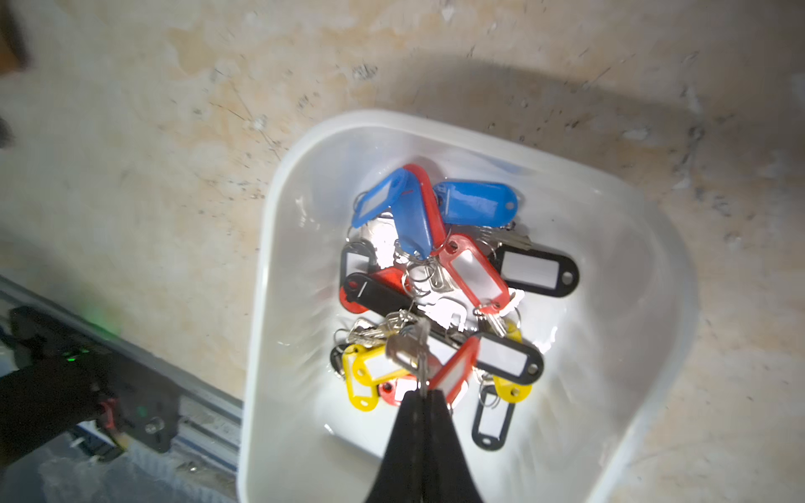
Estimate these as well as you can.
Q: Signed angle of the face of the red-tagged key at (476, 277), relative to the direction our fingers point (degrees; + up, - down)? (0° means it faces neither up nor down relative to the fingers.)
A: 11
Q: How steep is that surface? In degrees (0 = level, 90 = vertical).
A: 3°
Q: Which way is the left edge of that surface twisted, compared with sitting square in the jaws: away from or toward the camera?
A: away
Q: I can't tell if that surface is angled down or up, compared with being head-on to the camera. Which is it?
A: down
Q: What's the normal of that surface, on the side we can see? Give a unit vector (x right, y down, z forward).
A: x=-0.23, y=0.28, z=-0.93
